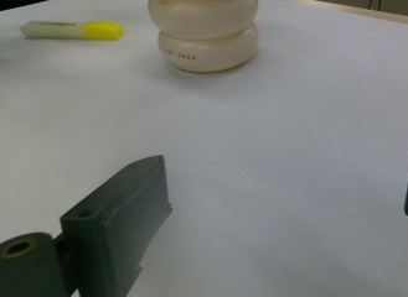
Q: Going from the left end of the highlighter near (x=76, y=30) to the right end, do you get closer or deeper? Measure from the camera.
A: closer
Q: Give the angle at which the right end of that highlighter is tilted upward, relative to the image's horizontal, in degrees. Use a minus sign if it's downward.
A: -1
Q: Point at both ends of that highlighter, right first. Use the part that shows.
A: (x=123, y=30) and (x=20, y=29)
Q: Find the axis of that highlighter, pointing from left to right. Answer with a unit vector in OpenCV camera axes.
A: [0.97, 0.02, -0.25]
